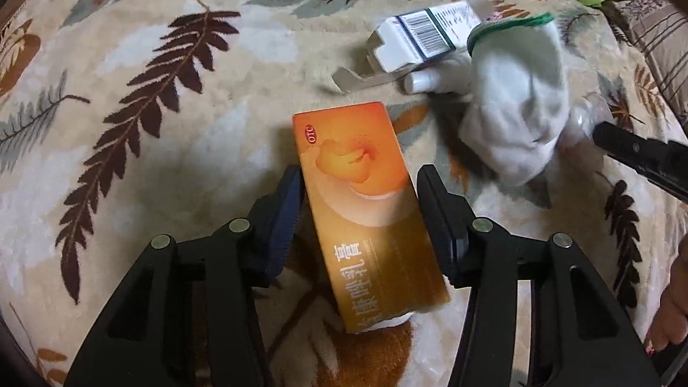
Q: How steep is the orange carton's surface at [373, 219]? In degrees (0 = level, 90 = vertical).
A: 4 degrees
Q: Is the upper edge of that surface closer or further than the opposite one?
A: Further
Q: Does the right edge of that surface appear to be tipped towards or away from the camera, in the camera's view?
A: Away from the camera
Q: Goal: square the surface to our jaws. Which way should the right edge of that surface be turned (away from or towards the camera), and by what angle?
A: Turn it 7 degrees towards the camera
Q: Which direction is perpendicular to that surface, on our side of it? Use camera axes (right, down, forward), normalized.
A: (0.07, -0.25, -0.97)
